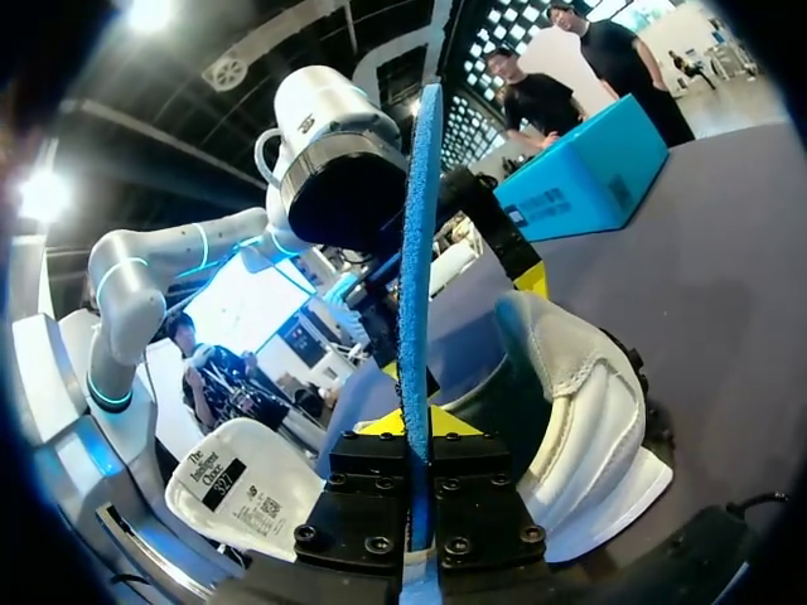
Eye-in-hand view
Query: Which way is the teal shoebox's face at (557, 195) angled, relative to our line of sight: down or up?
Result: Down.
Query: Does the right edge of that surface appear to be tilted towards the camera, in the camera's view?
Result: Yep.
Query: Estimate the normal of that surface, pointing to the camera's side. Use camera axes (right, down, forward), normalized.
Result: [-0.74, 0.68, 0.03]
